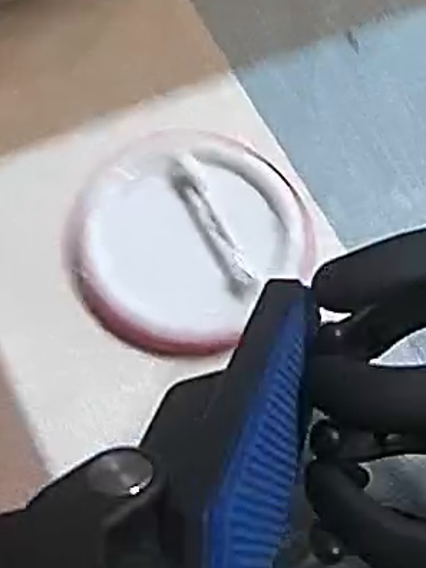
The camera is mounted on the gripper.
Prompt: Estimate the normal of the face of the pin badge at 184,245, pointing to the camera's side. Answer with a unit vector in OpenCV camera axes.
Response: [0.10, -0.43, -0.90]

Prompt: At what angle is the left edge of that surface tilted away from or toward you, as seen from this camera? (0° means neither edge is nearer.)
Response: 5° toward.

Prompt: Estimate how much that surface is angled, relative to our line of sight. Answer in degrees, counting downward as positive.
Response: -28

